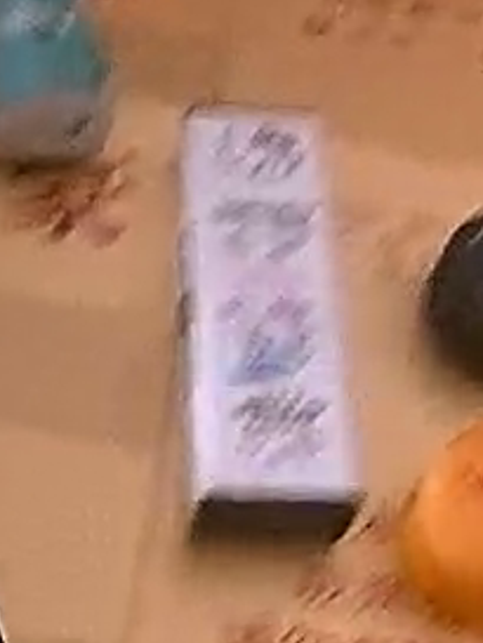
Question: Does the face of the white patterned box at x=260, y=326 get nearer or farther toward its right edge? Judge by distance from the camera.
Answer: Farther.

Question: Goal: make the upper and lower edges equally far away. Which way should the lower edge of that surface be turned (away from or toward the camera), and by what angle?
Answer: Turn it 37° away from the camera.

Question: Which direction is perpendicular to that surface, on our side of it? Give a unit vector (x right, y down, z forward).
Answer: x=0.14, y=-0.59, z=-0.79

